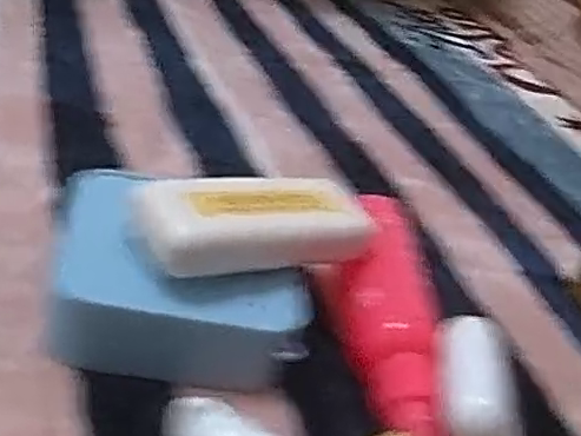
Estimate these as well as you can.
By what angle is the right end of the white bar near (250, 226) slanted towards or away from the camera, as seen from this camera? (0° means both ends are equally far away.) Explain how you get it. Ends: right (370, 226); left (131, 229)
Axis, left to right (right, down, forward): x=0.82, y=0.00, z=0.57
Result: 33° away
